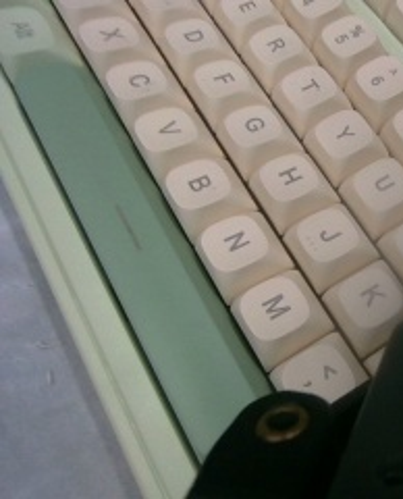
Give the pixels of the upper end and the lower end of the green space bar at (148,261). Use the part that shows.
(41,53) and (238,435)

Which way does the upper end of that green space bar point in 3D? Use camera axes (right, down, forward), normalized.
[-0.38, -0.76, 0.52]

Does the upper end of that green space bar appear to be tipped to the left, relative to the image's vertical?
yep

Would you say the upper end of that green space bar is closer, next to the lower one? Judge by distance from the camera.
nope

